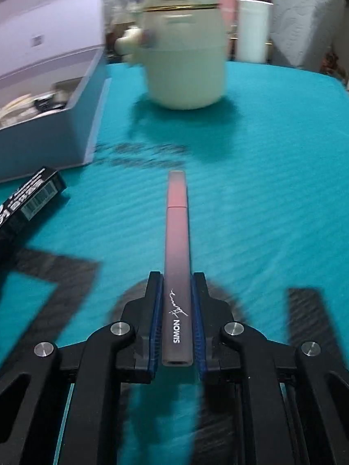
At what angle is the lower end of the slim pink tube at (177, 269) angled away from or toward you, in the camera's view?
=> 44° toward me.
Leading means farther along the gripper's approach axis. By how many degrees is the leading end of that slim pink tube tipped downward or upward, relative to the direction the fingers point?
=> 26° upward.
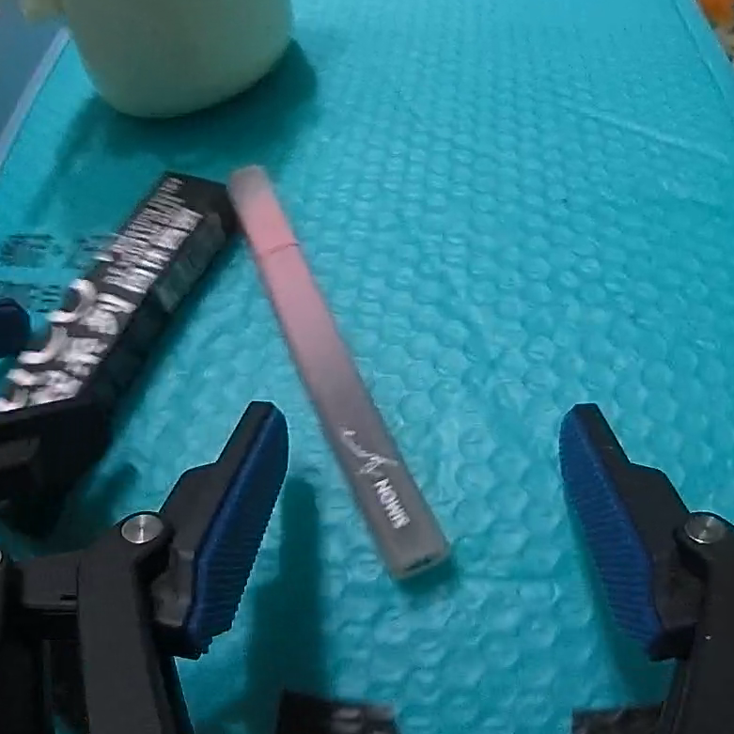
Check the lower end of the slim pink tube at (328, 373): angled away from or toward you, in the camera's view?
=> Toward me.
